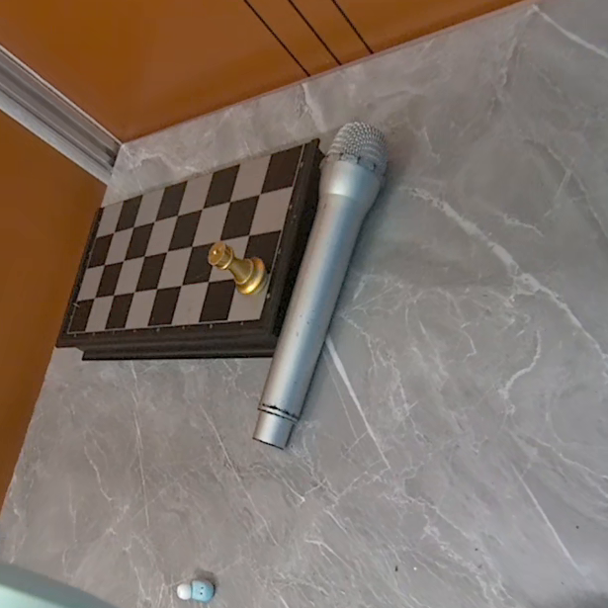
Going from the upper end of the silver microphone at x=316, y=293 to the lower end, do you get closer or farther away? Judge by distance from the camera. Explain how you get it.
Ends: lower x=269, y=444; upper x=368, y=125
Axis, upper to lower (right, down, forward): x=-0.30, y=0.93, z=-0.21
Result: Closer.
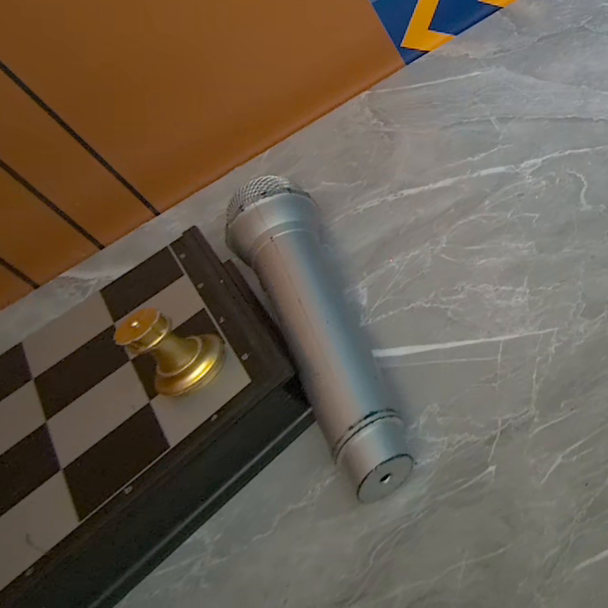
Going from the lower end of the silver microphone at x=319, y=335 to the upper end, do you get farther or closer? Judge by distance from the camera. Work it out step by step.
Ends: upper x=245, y=182; lower x=394, y=490
Axis, lower to upper (right, down, forward): x=-0.33, y=-0.64, z=0.69
Result: Farther.
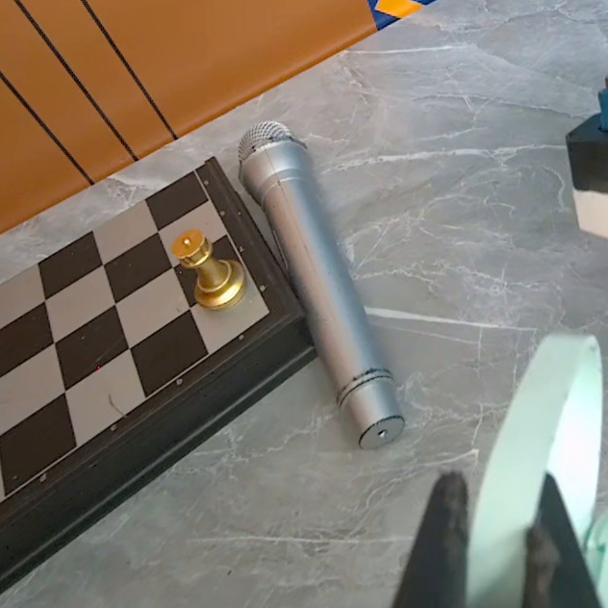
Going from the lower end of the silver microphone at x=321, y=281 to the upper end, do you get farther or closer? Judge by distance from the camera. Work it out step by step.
Ends: upper x=260, y=123; lower x=385, y=445
Axis, lower to upper (right, down, forward): x=-0.30, y=-0.75, z=0.59
Result: Farther.
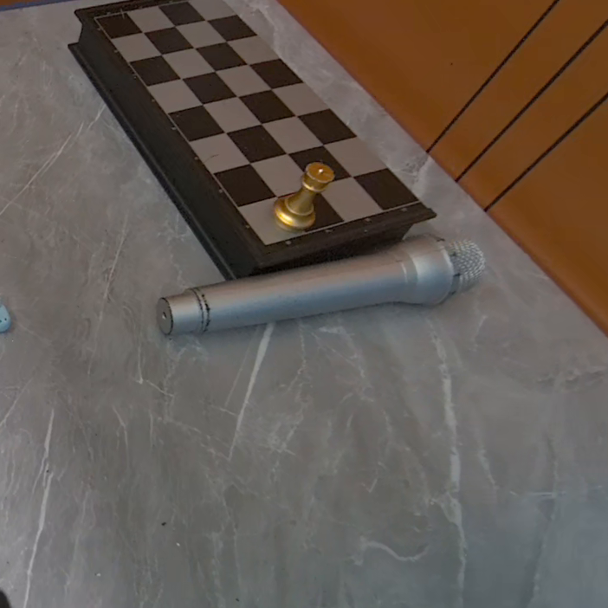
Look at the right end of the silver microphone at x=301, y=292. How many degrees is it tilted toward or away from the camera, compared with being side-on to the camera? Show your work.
Ends: right x=484, y=260; left x=157, y=318
Axis, left to right (right, down, forward): x=0.82, y=-0.17, z=0.55
Result: Away by 35 deg.
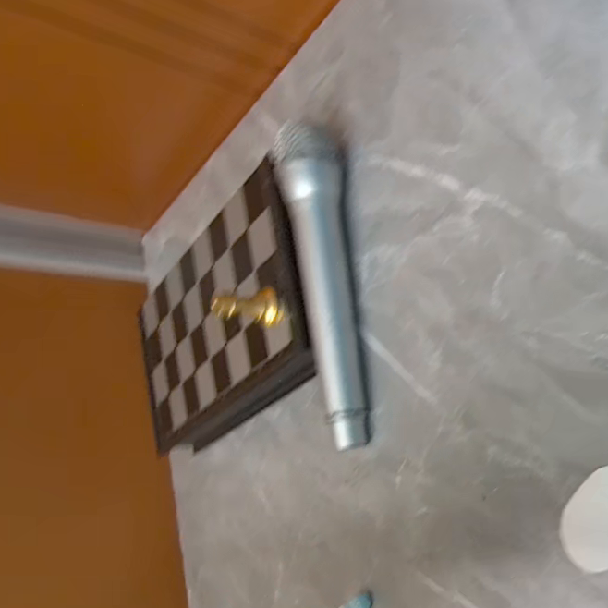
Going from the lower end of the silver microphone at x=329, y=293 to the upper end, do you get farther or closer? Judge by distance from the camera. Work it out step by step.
Ends: upper x=303, y=122; lower x=353, y=447
Axis, lower to upper (right, down, forward): x=-0.12, y=-0.97, z=0.21
Result: Farther.
